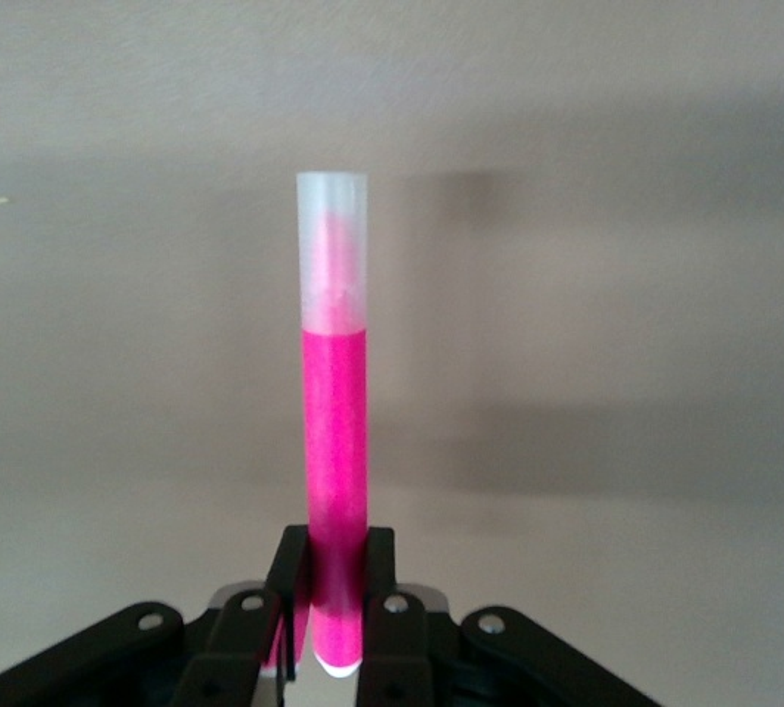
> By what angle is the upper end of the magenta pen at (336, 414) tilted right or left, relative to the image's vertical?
1 degree left
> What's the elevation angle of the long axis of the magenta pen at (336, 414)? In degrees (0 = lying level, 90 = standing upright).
11 degrees
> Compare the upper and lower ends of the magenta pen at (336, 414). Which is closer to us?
the upper end
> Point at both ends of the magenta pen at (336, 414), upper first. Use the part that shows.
(333, 173) and (339, 675)
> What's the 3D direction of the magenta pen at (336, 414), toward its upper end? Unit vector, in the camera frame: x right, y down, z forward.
x=0.01, y=-0.97, z=-0.22
